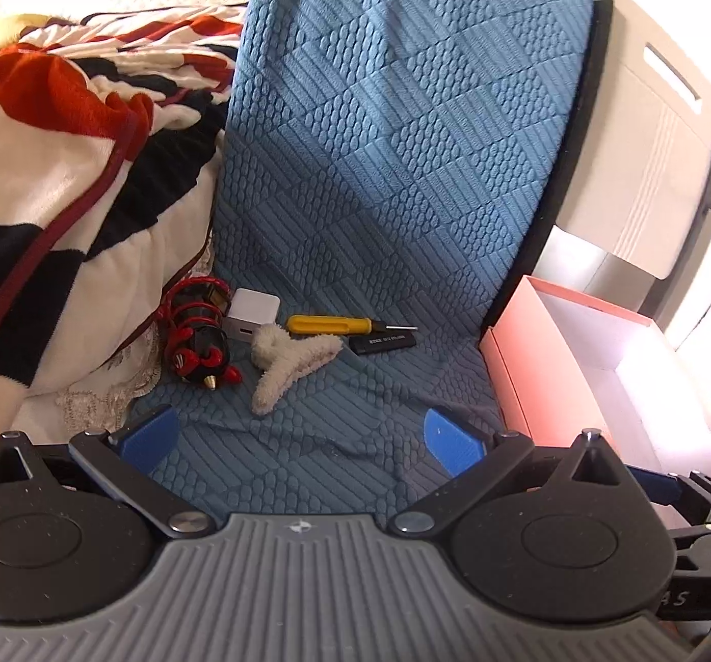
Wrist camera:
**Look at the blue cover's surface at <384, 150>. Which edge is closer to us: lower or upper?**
upper

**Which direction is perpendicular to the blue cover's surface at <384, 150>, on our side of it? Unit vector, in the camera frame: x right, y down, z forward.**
[0.01, 0.58, -0.81]

